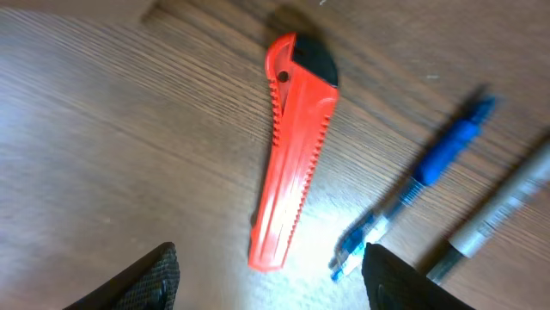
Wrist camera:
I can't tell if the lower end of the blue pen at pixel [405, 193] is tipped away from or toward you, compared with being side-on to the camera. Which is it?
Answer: Away
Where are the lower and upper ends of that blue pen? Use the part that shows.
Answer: [328, 275] and [495, 98]
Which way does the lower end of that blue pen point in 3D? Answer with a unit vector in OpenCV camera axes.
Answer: (-0.52, 0.77, 0.36)
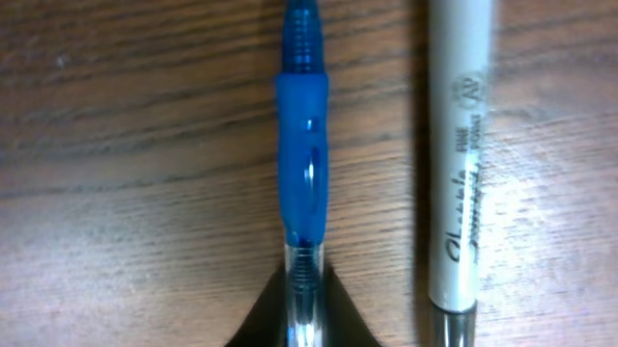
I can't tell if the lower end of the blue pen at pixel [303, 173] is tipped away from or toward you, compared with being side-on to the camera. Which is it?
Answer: Away
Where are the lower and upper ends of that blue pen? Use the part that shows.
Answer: [304, 346] and [303, 0]
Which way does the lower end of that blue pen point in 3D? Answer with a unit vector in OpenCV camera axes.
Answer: (0.00, 0.96, 0.29)
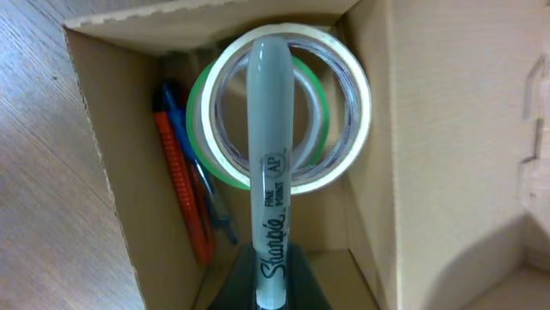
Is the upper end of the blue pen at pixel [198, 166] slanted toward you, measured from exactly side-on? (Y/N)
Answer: Y
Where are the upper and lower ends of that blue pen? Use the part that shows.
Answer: [160, 84] and [234, 244]
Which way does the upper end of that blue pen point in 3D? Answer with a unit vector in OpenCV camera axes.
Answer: (-0.23, -0.82, -0.53)
